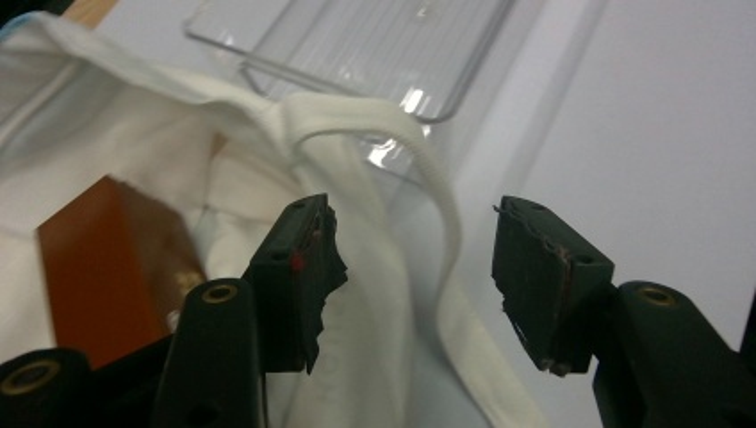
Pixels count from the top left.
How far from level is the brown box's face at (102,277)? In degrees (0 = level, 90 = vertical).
3 degrees

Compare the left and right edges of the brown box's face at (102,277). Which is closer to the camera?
The right edge

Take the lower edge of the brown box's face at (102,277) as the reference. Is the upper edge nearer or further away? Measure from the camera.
Further away

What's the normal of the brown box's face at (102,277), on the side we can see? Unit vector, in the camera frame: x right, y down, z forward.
(-0.20, -0.36, -0.91)

